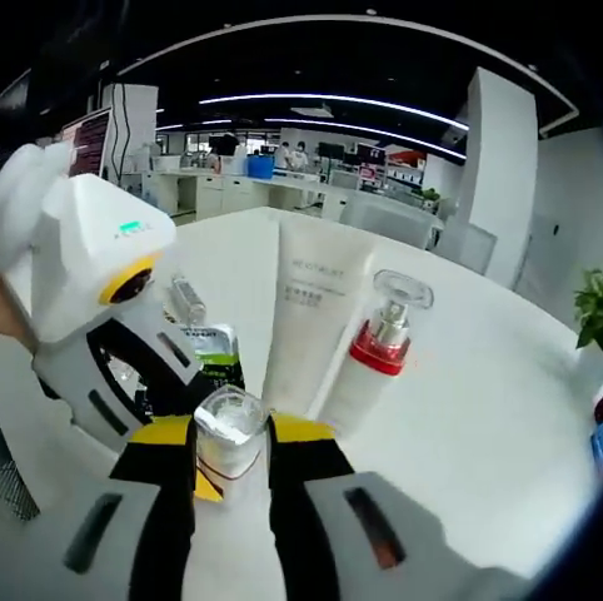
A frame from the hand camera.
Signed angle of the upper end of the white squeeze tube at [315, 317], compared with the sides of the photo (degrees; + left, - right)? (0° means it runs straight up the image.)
-13
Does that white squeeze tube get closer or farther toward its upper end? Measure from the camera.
Closer.
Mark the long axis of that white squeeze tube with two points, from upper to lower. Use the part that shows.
[334, 220] and [288, 413]
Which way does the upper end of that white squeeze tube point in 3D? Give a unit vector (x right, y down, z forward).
x=0.18, y=-0.89, z=-0.41
